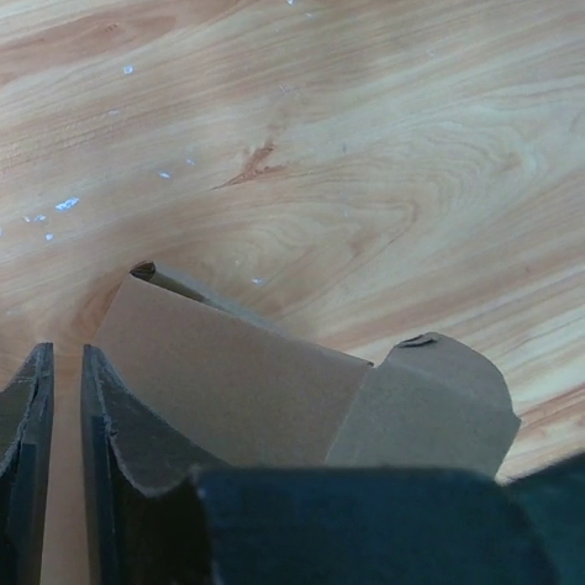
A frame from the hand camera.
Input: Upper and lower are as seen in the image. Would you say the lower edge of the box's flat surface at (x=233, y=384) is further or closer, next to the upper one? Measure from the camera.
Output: closer
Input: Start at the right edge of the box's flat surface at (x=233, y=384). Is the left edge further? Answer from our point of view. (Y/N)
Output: Y
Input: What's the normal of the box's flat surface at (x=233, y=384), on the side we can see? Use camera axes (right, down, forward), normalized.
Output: x=-0.55, y=-0.47, z=-0.69
